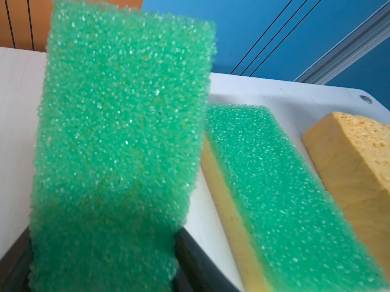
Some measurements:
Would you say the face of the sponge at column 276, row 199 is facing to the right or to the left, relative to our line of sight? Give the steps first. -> Normal (right, down, forward): x=0.47, y=-0.51, z=-0.72
Result: right
